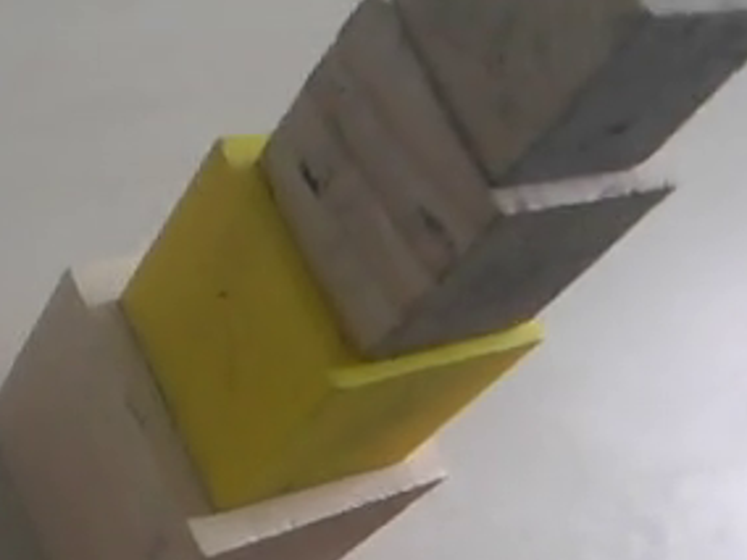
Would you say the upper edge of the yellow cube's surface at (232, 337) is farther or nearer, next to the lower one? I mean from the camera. nearer
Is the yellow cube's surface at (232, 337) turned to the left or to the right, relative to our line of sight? left
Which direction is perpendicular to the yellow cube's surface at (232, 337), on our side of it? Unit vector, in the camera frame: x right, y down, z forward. (-0.73, 0.12, -0.68)
